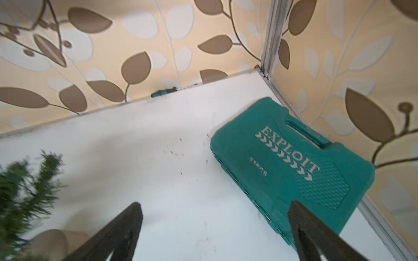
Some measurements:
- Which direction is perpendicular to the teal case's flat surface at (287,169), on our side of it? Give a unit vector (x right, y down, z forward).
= x=-0.14, y=-0.56, z=-0.82
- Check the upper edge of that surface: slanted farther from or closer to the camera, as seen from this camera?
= farther from the camera
